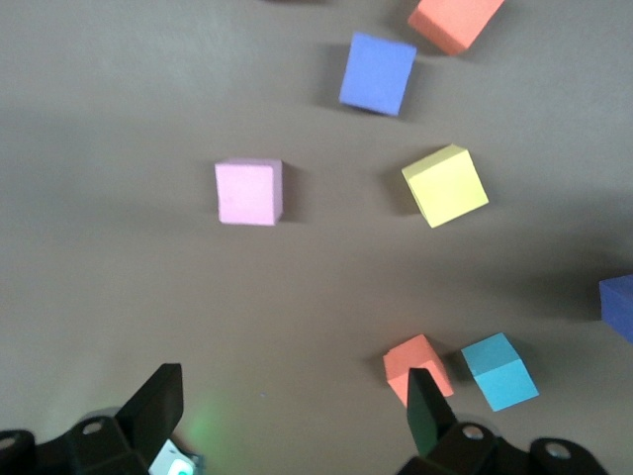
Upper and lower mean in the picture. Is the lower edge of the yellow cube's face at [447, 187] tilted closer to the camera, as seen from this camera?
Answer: Nope
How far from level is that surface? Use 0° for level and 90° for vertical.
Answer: 1 deg
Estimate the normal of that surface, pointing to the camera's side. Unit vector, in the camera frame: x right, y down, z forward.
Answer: x=-0.07, y=0.34, z=-0.94
